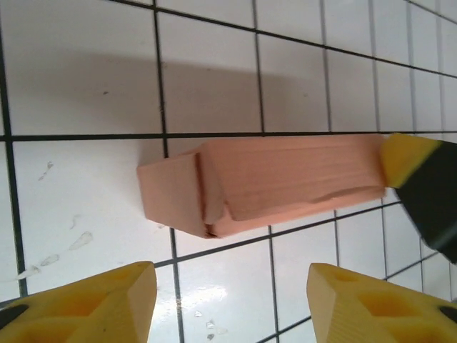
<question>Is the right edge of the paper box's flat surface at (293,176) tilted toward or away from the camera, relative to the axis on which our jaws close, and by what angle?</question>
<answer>27 degrees away</answer>
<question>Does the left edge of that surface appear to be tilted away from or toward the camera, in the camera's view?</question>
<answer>toward</answer>
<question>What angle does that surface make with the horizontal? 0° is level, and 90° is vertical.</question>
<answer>21 degrees</answer>
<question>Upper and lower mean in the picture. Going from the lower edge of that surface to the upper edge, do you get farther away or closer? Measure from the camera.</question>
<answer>farther away</answer>
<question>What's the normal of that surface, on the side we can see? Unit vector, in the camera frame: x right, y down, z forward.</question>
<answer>(0.44, -0.36, -0.82)</answer>
